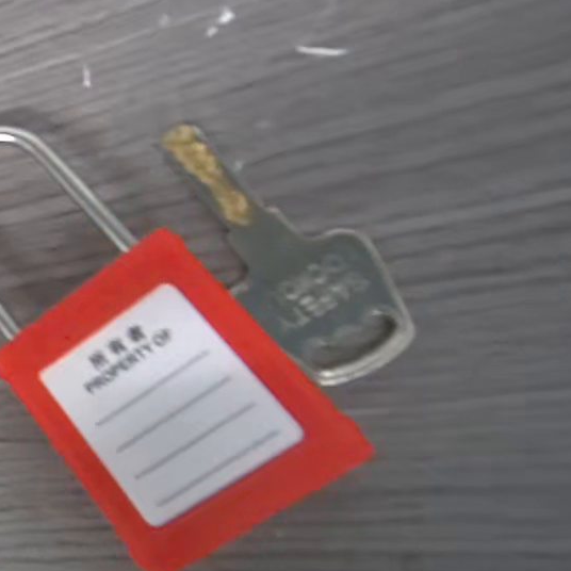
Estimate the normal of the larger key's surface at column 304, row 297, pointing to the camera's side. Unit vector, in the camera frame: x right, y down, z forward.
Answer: (0.14, -0.21, -0.97)
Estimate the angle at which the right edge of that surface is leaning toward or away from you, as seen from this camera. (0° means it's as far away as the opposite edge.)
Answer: Away from me by 9°.
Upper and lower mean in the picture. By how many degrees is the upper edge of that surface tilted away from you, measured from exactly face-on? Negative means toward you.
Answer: 12
